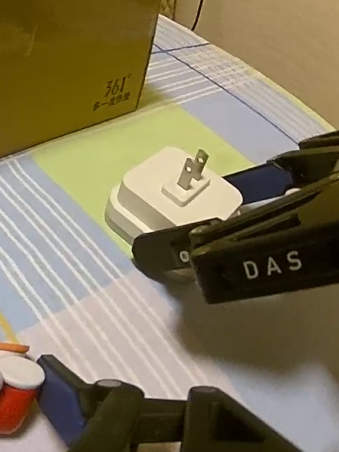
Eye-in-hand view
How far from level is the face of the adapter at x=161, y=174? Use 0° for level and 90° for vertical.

3 degrees

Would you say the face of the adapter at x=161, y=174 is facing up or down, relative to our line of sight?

up

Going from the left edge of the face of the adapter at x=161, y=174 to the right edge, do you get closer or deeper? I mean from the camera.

deeper

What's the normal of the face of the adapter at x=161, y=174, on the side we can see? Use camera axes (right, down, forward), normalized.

(0.27, -0.67, -0.69)

